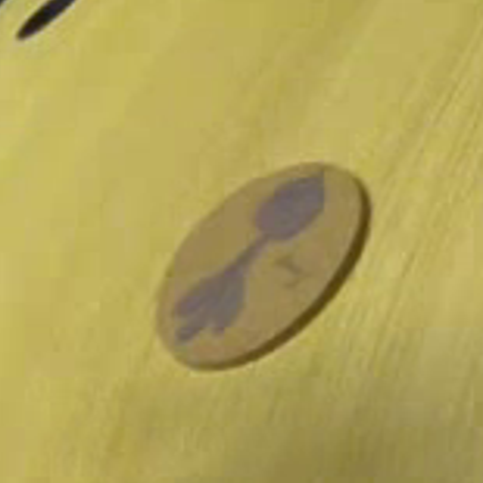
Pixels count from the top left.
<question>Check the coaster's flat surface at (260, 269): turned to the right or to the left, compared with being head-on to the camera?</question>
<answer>to the left</answer>
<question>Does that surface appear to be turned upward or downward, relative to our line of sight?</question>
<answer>upward</answer>
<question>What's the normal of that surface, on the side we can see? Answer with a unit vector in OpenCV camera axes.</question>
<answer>[-0.57, -0.59, -0.58]</answer>
